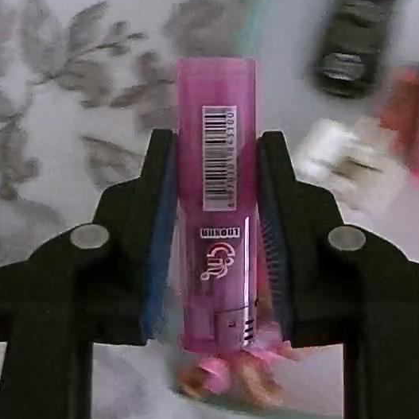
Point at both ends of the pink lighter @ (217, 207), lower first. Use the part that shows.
(217, 354) and (217, 57)
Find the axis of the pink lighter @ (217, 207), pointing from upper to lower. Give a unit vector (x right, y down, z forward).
[0.00, 0.99, 0.16]
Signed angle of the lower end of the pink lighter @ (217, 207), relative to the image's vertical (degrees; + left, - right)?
0
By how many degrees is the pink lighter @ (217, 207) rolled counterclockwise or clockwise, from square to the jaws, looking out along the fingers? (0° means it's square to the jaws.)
0 deg
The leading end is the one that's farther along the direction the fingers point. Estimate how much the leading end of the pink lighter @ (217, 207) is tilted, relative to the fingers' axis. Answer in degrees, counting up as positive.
62
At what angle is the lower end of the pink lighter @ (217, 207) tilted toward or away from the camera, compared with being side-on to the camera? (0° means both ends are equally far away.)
Away by 10 deg
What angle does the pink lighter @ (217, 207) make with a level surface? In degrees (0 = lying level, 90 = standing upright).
14 deg
